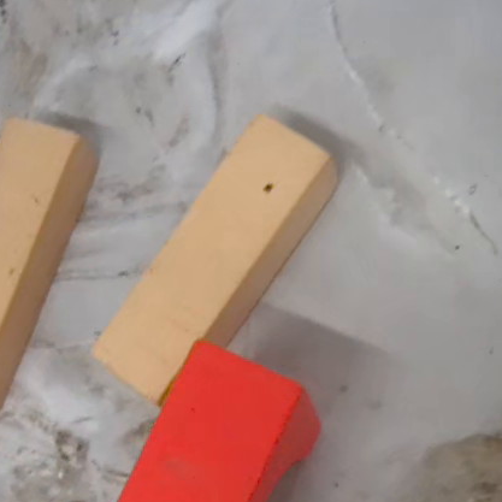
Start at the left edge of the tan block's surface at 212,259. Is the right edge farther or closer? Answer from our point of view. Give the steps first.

Normal (right, down, forward): (-0.23, -0.46, -0.86)
Result: closer

